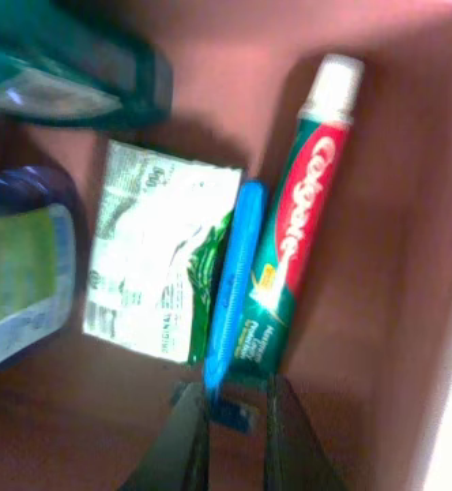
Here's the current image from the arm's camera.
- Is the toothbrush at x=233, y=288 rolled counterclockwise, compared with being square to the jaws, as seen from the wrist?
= no
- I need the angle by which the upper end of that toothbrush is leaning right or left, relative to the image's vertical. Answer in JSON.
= {"direction": "right", "degrees": 12}
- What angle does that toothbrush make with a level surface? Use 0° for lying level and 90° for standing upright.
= 2°
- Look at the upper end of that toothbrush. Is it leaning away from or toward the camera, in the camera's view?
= toward
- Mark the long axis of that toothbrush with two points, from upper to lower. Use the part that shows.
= x=255, y=181 and x=209, y=399
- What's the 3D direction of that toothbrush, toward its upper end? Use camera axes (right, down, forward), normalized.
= [0.19, -0.96, -0.22]
